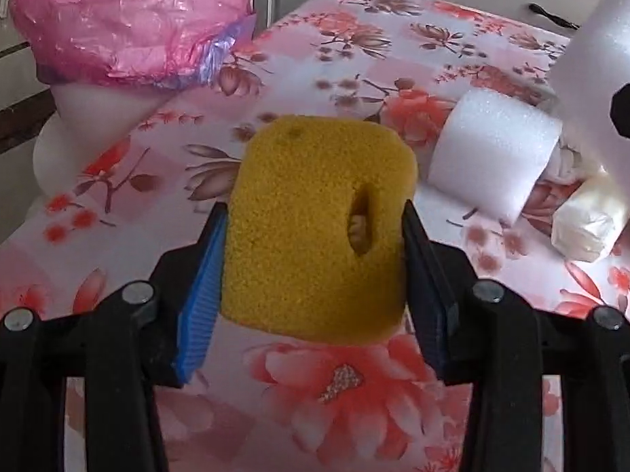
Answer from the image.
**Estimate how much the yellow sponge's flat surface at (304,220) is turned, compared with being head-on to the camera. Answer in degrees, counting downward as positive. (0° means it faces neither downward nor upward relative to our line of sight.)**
-23

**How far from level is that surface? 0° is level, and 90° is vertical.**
19°

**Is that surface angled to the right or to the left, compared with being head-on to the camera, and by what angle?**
3° left

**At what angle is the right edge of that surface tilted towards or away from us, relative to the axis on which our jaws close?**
2° towards

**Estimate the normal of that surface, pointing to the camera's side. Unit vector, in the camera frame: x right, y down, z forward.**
(-0.02, -0.35, -0.94)

